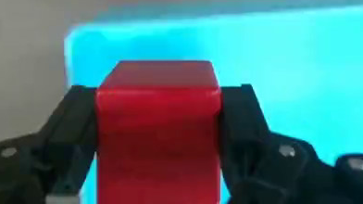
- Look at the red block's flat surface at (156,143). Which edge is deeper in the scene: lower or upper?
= The lower edge.
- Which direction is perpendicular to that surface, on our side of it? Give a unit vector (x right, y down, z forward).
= [0.00, 0.45, -0.89]
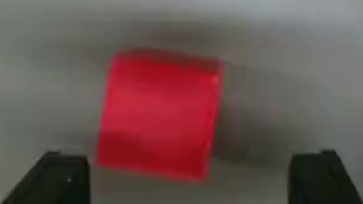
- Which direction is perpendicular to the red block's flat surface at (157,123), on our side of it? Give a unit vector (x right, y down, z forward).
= [-0.12, 0.17, -0.98]
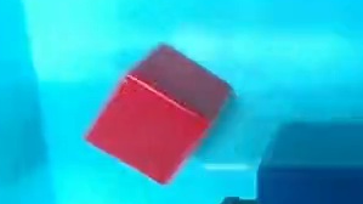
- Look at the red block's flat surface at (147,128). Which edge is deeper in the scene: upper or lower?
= The lower edge.
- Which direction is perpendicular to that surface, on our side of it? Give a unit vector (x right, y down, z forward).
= [-0.27, 0.40, -0.88]
